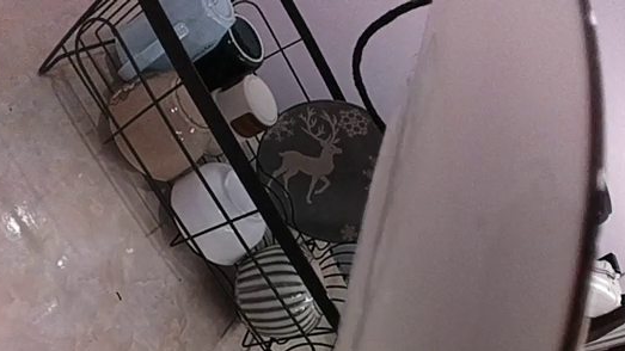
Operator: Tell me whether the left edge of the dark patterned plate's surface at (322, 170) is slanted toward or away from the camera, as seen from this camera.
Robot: away
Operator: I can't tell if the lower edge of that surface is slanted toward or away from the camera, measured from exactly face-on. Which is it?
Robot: away
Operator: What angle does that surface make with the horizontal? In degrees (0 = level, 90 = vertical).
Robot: 87 degrees
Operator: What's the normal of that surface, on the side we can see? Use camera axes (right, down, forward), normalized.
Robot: [-0.22, 0.33, -0.92]
